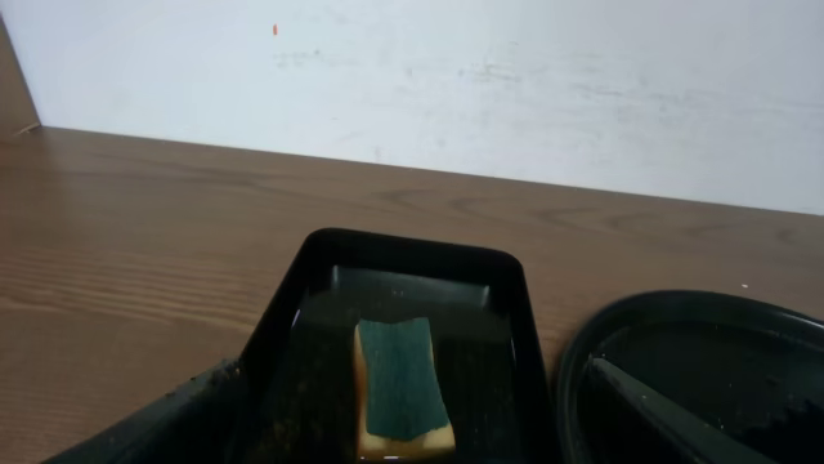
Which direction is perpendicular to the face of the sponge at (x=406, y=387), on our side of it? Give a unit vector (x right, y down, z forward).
(0.06, -0.80, -0.60)
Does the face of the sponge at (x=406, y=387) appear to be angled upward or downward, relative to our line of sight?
upward
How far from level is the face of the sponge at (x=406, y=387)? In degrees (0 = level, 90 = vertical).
6 degrees
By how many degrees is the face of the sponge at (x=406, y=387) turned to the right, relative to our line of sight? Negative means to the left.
4
